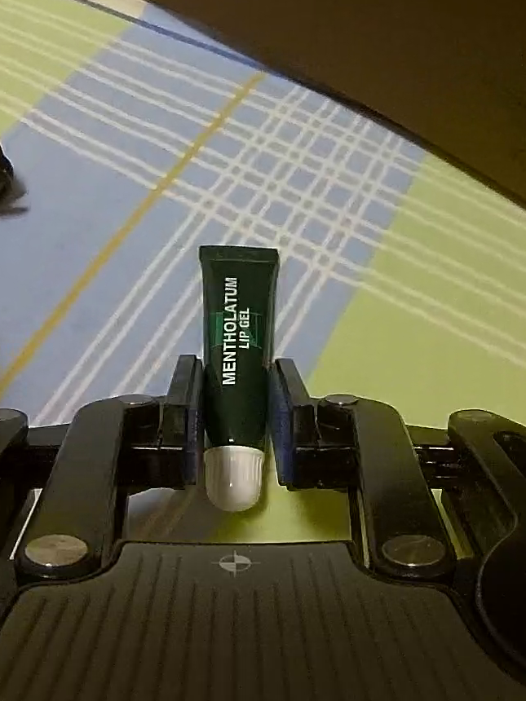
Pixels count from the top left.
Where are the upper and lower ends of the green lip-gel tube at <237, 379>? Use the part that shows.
<242, 246> and <232, 511>
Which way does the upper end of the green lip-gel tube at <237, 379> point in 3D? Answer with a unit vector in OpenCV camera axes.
[0.03, -0.99, 0.16]
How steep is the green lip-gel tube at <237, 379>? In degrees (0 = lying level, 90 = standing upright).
13 deg.
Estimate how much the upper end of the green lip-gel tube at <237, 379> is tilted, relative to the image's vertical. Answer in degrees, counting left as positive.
-2
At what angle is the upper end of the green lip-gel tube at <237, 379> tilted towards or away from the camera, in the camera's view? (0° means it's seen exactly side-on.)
Away by 7 deg.
